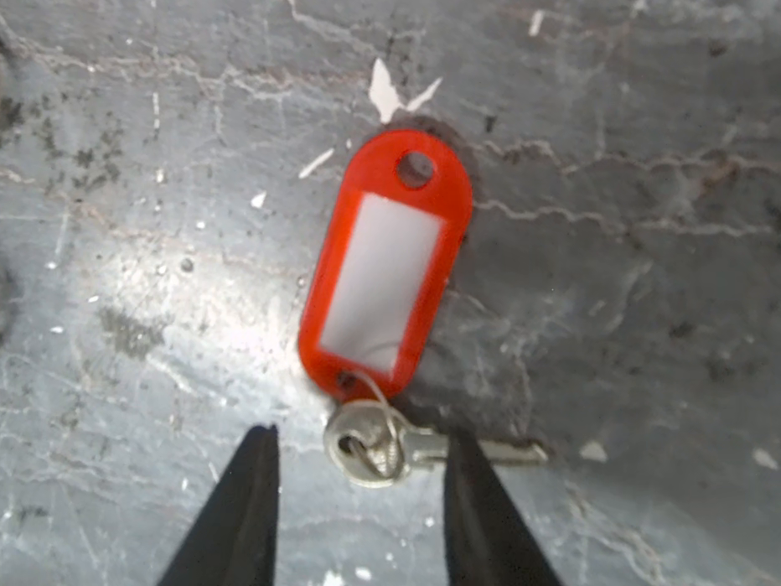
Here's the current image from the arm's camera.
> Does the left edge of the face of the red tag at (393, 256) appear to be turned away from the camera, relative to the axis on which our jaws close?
Yes.
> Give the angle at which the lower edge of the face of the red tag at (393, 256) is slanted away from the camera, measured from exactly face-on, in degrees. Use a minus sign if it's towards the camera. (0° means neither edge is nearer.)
23
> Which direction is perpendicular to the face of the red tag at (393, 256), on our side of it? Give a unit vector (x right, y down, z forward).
[-0.12, 0.45, -0.89]
